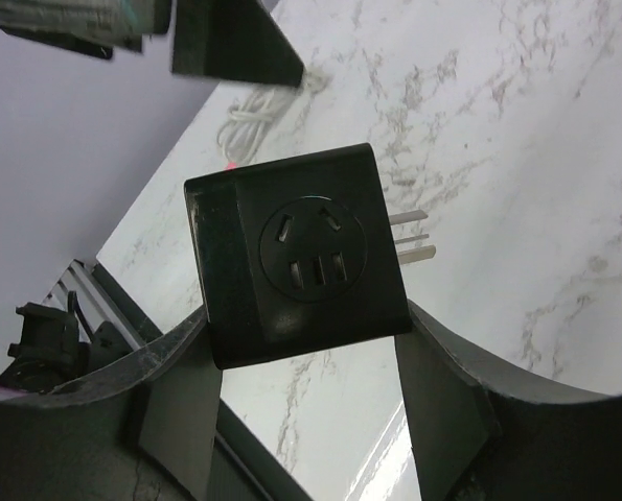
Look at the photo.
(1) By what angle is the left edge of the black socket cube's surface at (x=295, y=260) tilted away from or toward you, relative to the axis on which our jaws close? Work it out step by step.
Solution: Normal (right, down, forward): (-0.04, -0.12, -0.99)
Line between the fingertips: (1.00, -0.01, -0.01)
Result: 1° away
